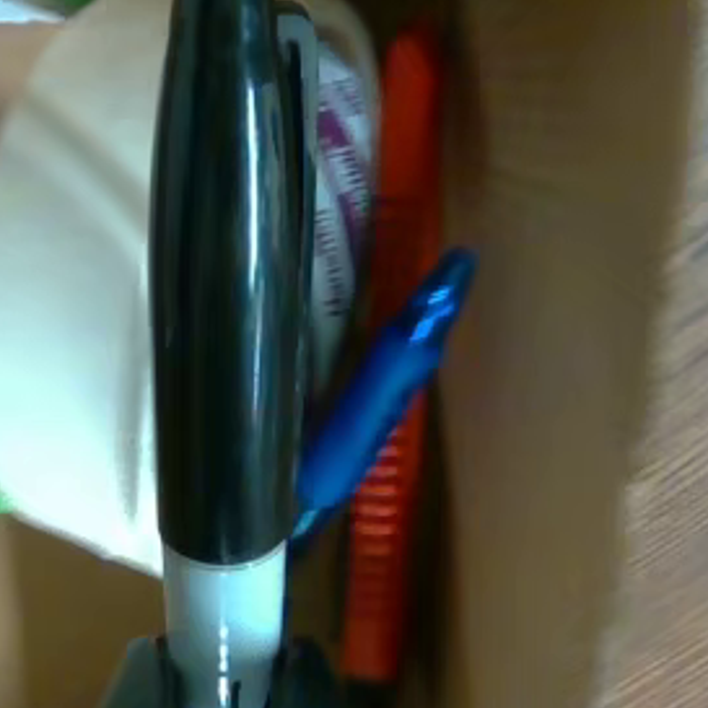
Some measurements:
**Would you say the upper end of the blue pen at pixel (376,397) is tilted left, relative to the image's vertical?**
No.

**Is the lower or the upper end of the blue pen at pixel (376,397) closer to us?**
Upper.

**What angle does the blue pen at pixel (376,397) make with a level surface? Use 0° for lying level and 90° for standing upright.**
3°.

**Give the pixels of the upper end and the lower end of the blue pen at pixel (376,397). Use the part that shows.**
(465,250) and (289,541)

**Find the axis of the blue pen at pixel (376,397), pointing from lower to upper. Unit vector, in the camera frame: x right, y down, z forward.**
x=0.50, y=-0.85, z=-0.16

